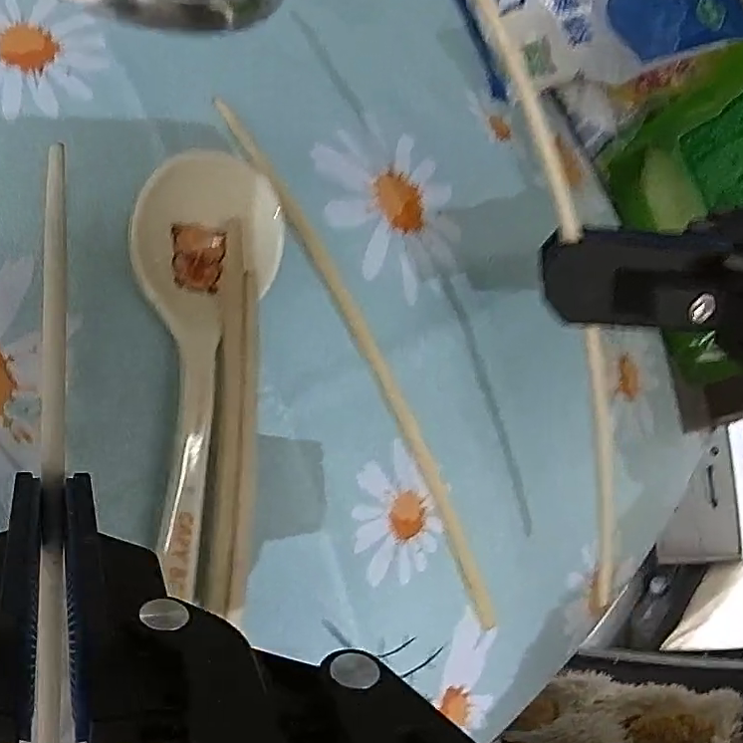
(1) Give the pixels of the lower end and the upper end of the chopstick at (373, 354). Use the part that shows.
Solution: (489, 629) and (216, 98)
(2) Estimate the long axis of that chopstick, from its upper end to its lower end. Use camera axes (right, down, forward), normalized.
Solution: x=0.47, y=0.87, z=0.14
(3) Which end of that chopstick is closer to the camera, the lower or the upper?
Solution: upper
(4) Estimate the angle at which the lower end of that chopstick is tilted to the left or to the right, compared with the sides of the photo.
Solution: right by 27°
